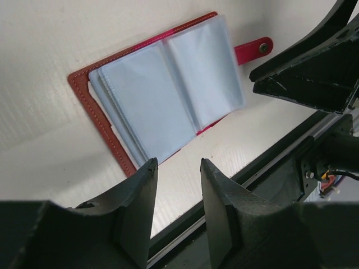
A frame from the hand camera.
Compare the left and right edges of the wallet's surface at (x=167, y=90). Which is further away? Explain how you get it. Normal (right, down, forward): [0.53, 0.14, -0.83]
Result: right
